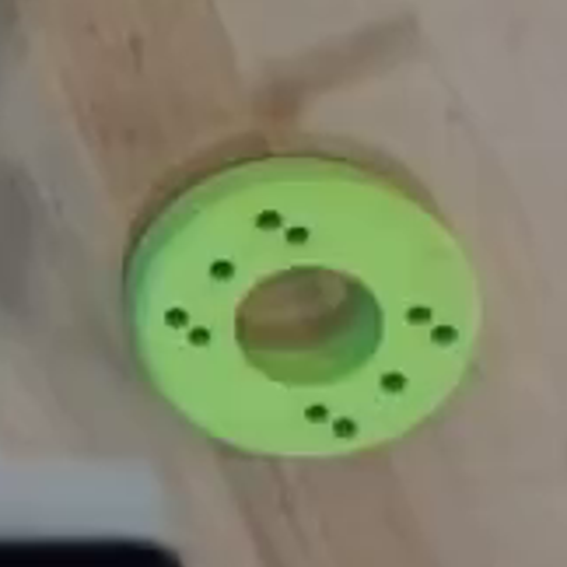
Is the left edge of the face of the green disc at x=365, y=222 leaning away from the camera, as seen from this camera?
No.
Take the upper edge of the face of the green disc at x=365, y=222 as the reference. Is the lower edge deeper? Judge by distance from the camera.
Yes.
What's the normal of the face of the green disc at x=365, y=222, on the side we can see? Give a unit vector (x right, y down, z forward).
(0.27, 0.45, -0.85)
